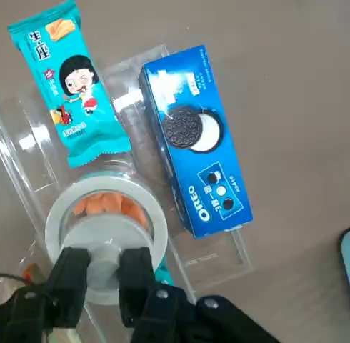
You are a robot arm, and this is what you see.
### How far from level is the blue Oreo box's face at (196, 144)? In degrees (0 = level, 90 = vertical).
2 degrees.

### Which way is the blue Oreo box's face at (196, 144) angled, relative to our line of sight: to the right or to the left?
To the right.

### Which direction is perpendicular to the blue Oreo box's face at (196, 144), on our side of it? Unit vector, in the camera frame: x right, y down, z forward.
(0.18, 0.09, -0.98)

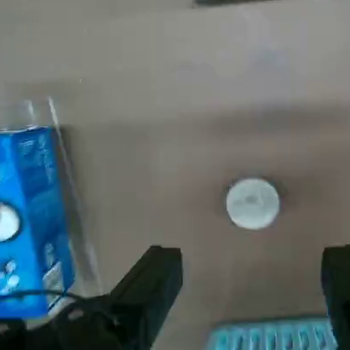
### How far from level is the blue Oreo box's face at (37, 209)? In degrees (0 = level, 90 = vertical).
87 degrees.

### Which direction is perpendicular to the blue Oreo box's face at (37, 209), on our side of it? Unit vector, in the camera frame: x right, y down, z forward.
(0.97, -0.05, -0.23)

